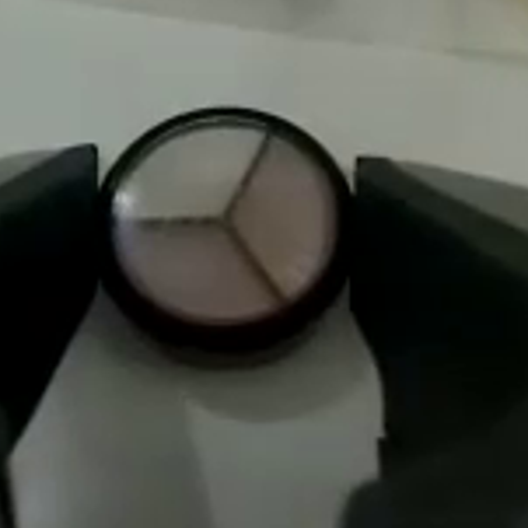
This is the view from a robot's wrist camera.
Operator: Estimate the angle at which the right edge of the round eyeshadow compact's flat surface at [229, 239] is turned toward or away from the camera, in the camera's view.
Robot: 4° toward
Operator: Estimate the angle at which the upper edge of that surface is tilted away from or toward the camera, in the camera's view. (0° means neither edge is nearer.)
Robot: 4° toward
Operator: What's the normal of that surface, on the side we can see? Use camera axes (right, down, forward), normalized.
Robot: (0.00, 0.11, -0.99)
